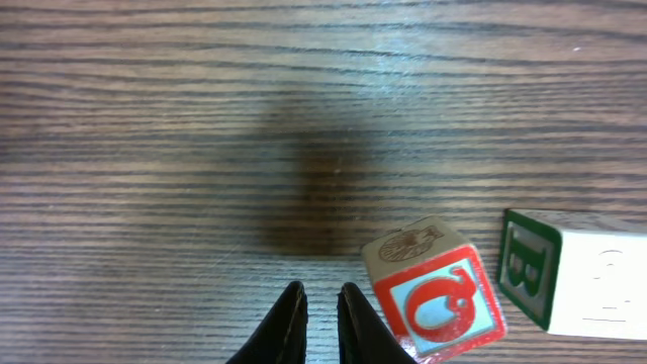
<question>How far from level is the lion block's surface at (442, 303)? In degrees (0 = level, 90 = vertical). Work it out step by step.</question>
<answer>Normal (right, down, forward): [-0.06, -0.08, -1.00]
Up: [-0.02, 0.14, -0.99]
Result: 13°</answer>
